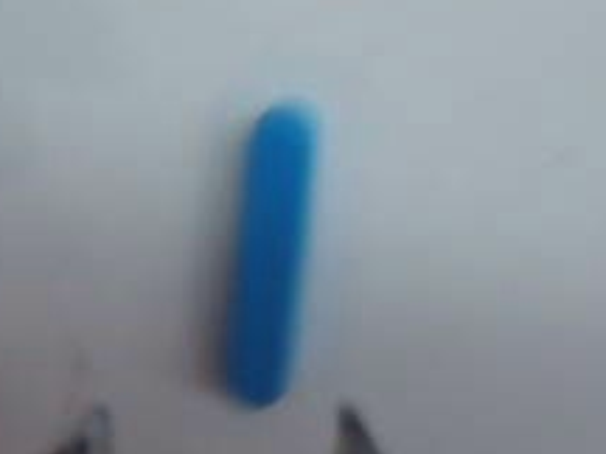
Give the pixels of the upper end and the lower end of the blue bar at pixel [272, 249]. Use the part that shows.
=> [291, 103] and [253, 405]
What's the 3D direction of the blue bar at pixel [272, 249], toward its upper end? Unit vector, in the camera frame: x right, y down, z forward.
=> [0.12, -0.93, -0.35]
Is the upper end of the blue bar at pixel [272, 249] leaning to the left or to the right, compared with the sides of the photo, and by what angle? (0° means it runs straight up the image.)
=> 7 degrees right.
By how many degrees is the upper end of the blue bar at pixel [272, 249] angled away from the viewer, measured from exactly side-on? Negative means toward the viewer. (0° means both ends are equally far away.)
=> -22
